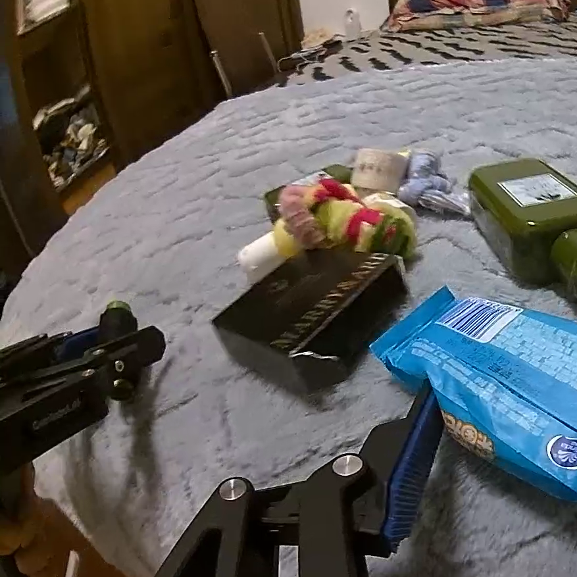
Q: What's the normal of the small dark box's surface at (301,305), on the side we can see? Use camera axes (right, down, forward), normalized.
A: [-0.40, -0.81, -0.43]
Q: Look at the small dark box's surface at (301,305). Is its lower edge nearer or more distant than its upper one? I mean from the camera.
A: Nearer.
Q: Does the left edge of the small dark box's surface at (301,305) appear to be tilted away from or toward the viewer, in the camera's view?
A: Away.
